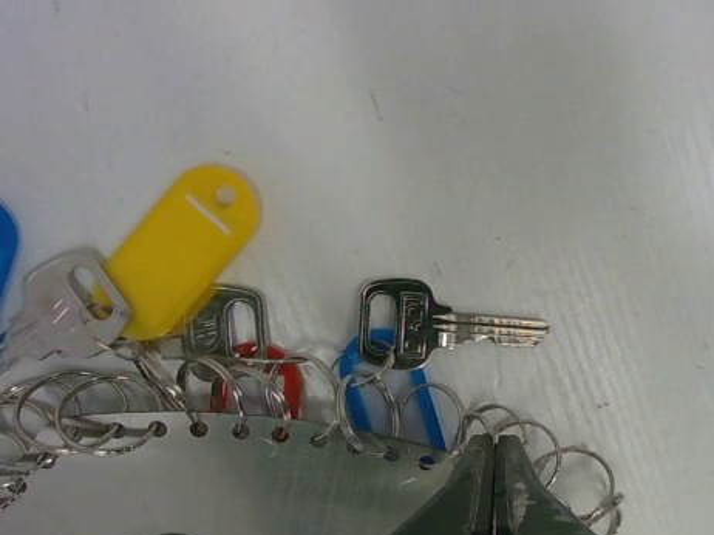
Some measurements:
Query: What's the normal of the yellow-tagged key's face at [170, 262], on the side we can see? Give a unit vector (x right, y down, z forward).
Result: (-0.11, -0.03, -0.99)
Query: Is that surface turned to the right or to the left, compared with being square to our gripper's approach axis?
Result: Right.
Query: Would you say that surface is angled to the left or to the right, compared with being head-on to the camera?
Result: Left.
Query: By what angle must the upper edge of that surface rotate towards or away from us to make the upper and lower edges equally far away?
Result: Turn it 2° towards us.
